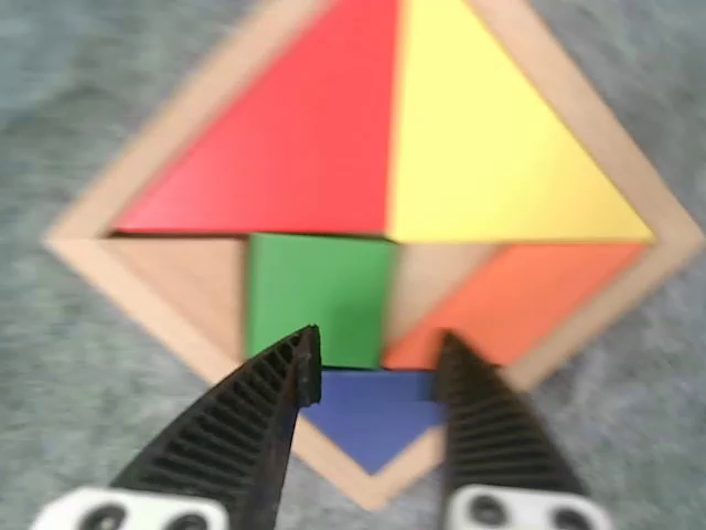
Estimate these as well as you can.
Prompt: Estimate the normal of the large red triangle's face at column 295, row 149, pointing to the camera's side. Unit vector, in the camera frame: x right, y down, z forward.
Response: [0.02, 0.26, -0.97]

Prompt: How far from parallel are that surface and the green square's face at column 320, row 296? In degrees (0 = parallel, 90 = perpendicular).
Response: 1 degree

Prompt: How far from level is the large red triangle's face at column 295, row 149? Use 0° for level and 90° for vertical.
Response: 1 degree

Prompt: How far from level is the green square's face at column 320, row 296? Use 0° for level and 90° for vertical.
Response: 1 degree

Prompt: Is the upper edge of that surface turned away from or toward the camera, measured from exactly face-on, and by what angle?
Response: 18 degrees toward the camera

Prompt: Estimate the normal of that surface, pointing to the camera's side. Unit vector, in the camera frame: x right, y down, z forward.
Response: [0.04, 0.26, -0.97]

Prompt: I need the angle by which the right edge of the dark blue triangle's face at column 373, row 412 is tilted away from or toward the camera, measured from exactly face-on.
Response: 7 degrees away from the camera

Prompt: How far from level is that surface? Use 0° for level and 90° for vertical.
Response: 3 degrees

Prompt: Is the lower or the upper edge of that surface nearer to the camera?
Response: the upper edge

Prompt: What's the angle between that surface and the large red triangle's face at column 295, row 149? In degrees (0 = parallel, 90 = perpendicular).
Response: 3 degrees

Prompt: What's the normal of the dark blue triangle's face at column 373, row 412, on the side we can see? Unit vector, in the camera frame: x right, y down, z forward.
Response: [0.07, 0.29, -0.95]

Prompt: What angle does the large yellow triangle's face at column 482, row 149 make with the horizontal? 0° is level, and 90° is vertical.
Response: 1 degree

